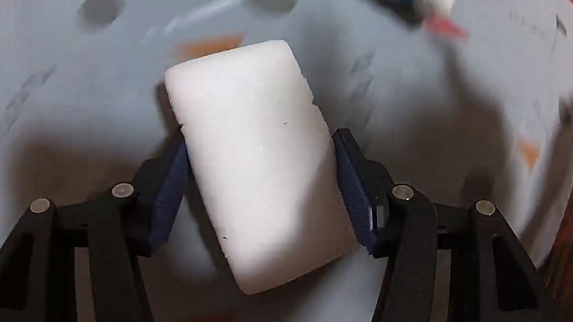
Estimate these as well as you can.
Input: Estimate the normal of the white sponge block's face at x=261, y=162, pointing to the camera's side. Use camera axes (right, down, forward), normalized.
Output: (0.20, -0.12, -0.97)
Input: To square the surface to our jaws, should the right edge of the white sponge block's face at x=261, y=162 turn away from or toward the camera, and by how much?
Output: Turn it toward the camera by 6°.
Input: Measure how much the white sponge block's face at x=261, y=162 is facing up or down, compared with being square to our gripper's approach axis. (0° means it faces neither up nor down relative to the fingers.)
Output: Up by 43°.
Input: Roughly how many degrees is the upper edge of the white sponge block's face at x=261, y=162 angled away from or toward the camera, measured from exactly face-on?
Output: Away from the camera by 7°.
